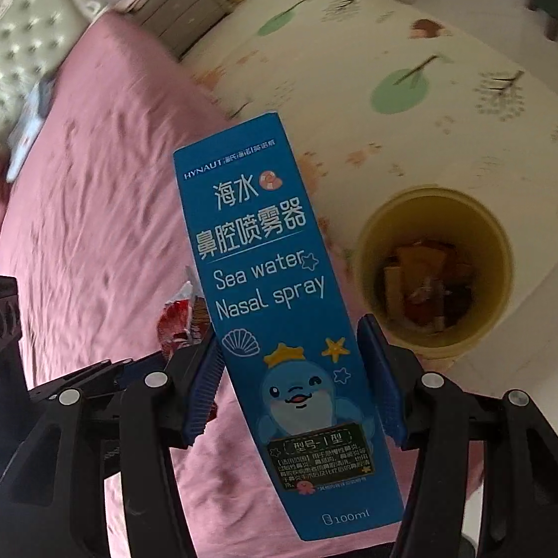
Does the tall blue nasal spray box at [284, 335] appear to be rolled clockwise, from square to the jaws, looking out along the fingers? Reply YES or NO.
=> NO
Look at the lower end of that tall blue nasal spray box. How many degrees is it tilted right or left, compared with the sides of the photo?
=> Right by 17°
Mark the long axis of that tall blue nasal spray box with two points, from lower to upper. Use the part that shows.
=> [354, 537] and [225, 124]
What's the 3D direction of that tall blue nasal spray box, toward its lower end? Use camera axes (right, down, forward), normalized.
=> [0.29, 0.96, -0.08]
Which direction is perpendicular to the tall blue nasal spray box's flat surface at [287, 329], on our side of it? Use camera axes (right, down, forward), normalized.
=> [-0.14, -0.04, -0.99]
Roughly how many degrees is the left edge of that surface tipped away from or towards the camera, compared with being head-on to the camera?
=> Away by 6°
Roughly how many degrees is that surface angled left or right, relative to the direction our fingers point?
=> Left by 6°
